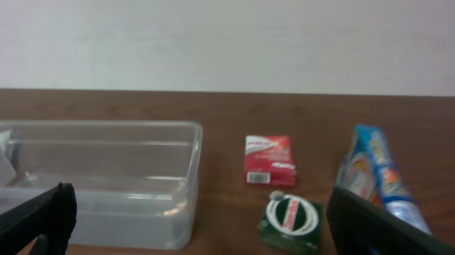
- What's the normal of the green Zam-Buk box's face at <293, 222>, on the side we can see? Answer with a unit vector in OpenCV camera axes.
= x=-0.02, y=-0.83, z=-0.56
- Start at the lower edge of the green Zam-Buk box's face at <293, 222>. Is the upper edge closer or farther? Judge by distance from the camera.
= Farther.
